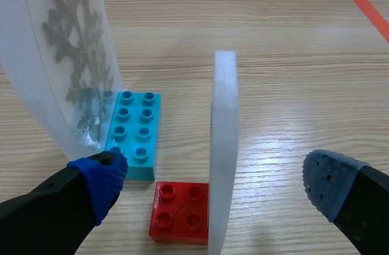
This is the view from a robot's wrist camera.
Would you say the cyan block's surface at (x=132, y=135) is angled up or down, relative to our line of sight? up
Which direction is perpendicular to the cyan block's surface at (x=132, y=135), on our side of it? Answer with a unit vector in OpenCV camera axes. x=0.06, y=-0.61, z=-0.79
